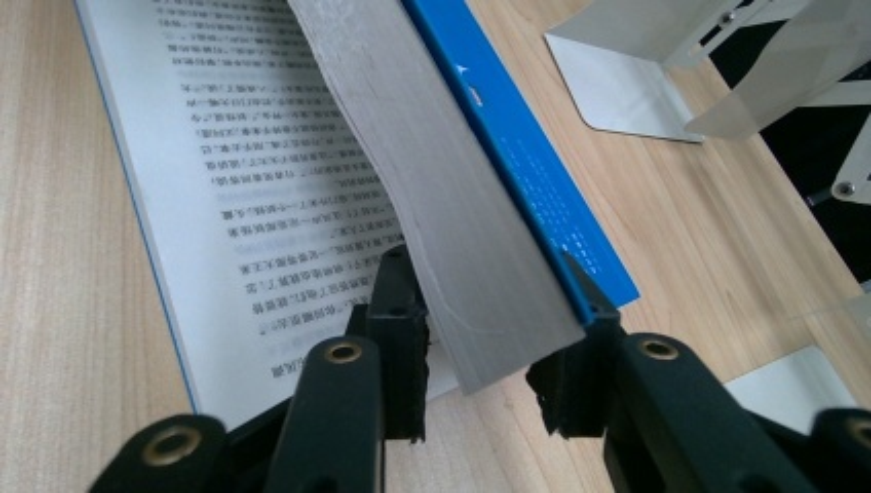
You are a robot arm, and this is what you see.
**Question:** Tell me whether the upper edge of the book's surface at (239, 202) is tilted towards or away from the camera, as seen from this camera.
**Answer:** away from the camera

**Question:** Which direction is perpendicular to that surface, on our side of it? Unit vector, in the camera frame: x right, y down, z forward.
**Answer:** (0.42, -0.45, -0.79)

